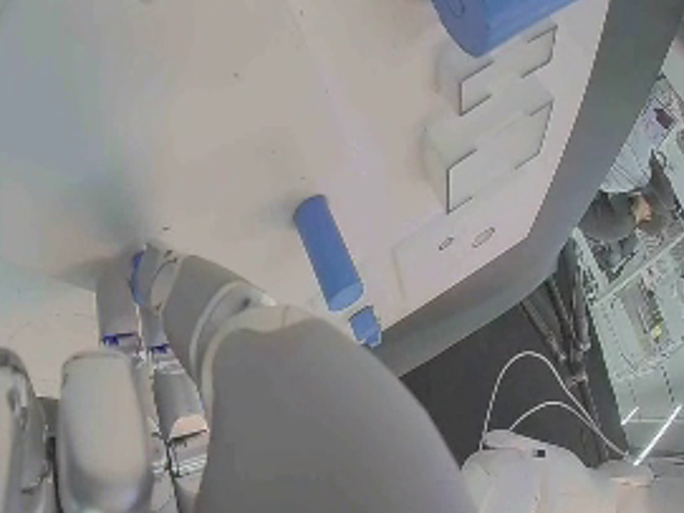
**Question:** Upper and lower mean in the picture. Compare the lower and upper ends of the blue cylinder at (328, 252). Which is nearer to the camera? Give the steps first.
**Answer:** Ends: upper (305, 200); lower (350, 305)
Axis, lower to upper (right, down, forward): (-0.42, -0.78, 0.47)
Result: lower

